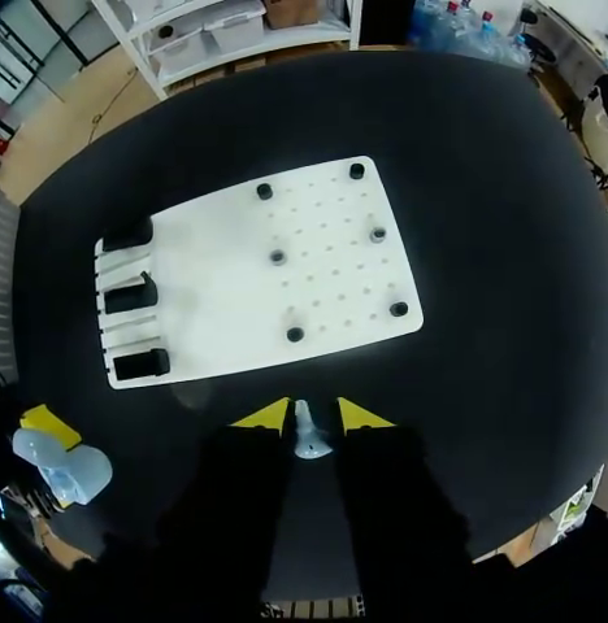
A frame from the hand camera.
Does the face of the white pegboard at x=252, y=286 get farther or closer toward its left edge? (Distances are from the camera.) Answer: Farther
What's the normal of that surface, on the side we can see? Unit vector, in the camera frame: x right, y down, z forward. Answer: (-0.08, -0.05, -1.00)
